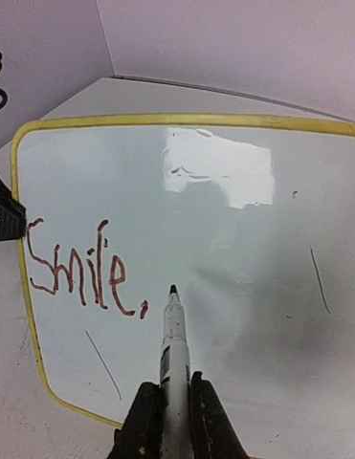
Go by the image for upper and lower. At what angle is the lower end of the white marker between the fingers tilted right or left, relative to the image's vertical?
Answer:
Right by 1 degree
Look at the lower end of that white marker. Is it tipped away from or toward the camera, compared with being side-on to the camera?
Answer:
Toward
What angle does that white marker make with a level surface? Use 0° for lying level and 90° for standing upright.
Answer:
33 degrees
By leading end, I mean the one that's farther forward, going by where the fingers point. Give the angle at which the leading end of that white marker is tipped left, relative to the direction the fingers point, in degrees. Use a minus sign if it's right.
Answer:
1
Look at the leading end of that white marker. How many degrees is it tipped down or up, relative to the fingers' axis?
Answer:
Down by 11 degrees
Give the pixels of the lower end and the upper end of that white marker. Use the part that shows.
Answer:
[177, 458] and [172, 285]
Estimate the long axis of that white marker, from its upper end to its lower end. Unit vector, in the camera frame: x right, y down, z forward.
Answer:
(0.02, 0.26, -0.97)
